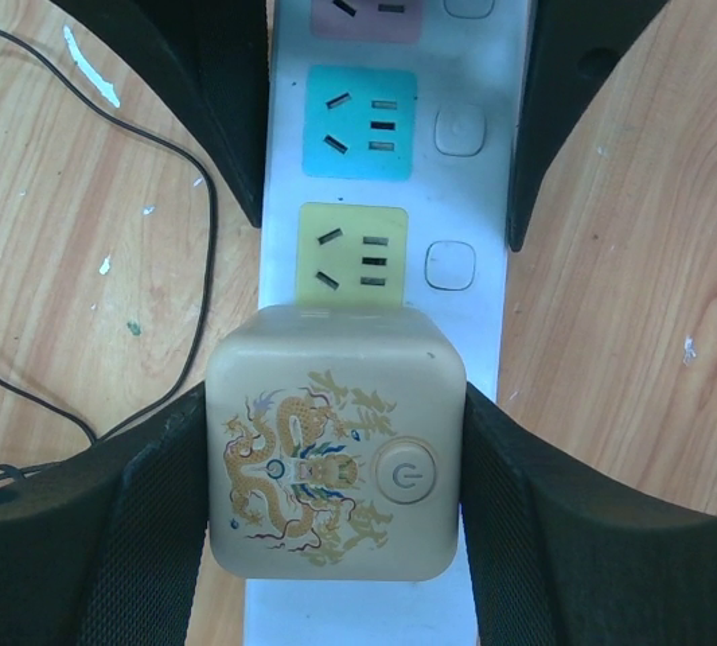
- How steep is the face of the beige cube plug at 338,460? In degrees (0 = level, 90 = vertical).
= 1°
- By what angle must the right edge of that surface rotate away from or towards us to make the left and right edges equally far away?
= turn it away from us by 2°
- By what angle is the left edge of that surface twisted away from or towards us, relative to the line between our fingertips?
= 0°
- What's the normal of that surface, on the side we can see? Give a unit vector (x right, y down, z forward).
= x=-0.01, y=0.06, z=-1.00
